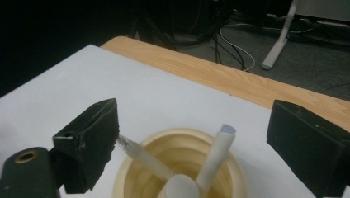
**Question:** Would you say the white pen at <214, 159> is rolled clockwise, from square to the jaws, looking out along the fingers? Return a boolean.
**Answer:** True

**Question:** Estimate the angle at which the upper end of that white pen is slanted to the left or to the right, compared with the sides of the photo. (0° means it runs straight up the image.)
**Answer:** 25 degrees right.

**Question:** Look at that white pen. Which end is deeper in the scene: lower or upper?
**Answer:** Lower.

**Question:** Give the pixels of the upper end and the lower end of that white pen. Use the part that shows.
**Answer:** <230, 126> and <197, 195>

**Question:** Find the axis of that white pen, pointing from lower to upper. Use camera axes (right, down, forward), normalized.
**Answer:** (0.33, -0.91, -0.25)

